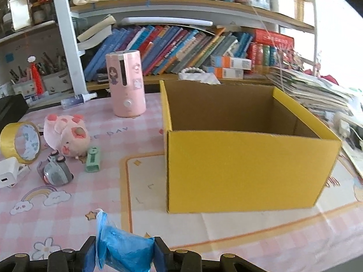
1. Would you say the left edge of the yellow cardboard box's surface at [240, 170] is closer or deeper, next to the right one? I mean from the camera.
closer
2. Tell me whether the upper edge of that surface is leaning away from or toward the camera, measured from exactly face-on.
toward the camera
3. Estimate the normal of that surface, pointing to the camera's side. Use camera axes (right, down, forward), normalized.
[0.10, 0.49, -0.87]
